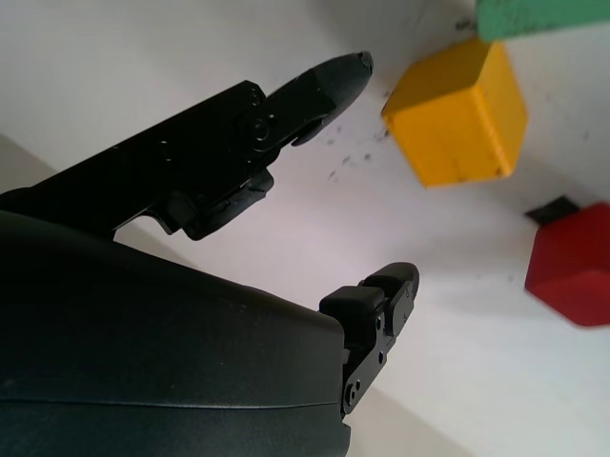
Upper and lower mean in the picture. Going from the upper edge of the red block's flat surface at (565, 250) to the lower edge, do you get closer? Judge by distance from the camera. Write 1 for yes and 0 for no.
1

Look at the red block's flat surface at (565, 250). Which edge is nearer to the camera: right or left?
right

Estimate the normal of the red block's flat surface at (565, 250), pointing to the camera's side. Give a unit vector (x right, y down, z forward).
[-0.83, -0.55, -0.07]

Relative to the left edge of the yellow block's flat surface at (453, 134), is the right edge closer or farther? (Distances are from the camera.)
closer

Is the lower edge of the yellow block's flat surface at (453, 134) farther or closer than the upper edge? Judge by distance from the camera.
farther

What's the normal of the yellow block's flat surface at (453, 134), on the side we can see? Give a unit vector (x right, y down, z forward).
[-0.48, 0.74, -0.47]

